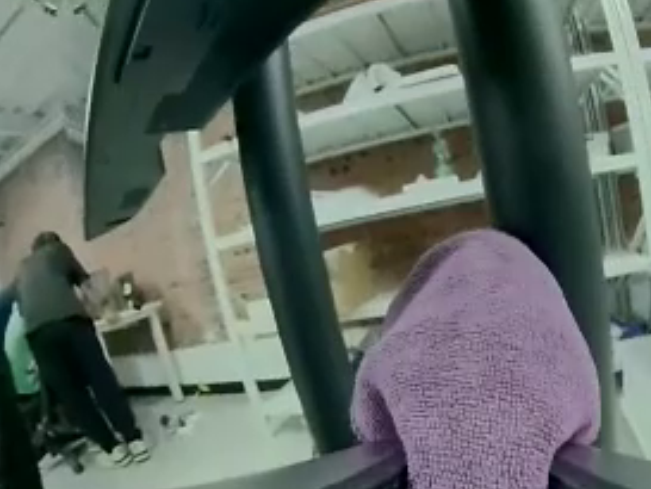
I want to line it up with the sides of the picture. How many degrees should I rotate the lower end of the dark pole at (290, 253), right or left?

Turn it left by 12°

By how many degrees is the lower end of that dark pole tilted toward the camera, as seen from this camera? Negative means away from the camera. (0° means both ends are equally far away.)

0

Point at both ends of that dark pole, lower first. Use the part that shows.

(343, 447) and (261, 47)

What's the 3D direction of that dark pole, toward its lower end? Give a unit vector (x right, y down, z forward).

[0.20, 0.98, -0.01]

